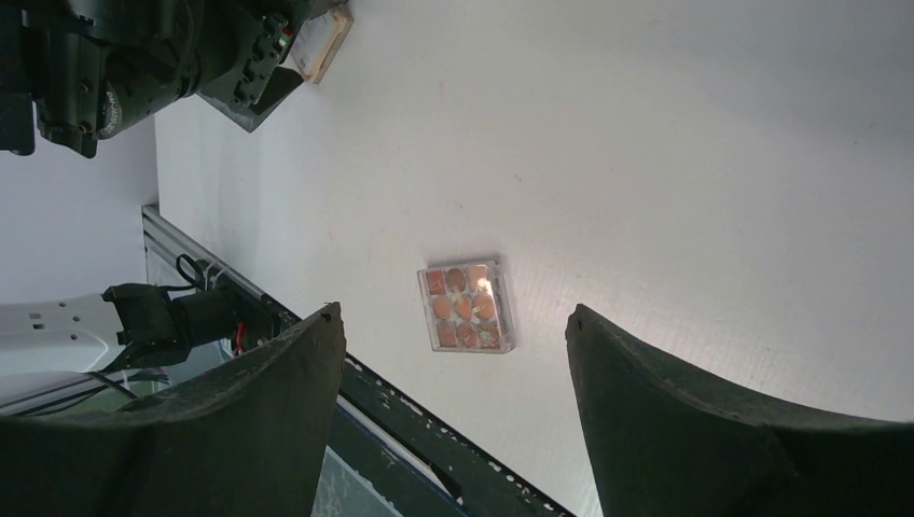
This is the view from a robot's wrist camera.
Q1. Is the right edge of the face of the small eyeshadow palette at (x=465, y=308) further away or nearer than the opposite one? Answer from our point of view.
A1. nearer

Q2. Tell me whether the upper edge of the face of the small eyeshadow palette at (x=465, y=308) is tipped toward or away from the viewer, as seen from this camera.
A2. toward

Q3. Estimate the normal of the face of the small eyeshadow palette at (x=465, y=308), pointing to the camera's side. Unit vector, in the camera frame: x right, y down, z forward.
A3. (-0.63, 0.16, -0.76)

